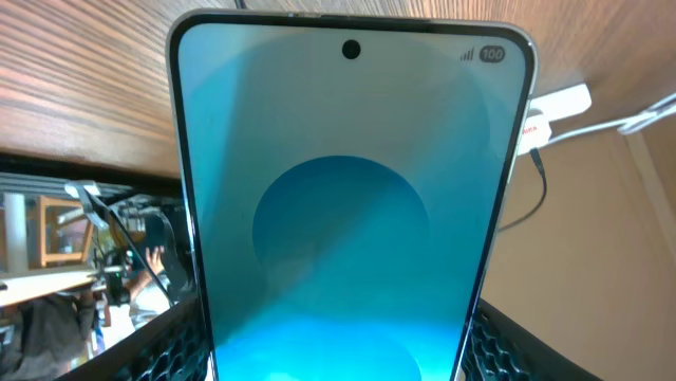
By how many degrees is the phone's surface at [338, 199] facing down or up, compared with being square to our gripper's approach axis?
up by 5°
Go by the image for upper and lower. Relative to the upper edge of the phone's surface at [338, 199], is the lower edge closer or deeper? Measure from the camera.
deeper
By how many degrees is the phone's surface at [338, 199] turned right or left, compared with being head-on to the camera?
0°
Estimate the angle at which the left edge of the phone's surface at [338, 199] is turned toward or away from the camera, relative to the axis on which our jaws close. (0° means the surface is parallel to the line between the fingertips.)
0°
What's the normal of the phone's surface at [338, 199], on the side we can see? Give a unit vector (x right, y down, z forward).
x=-0.01, y=0.35, z=-0.94
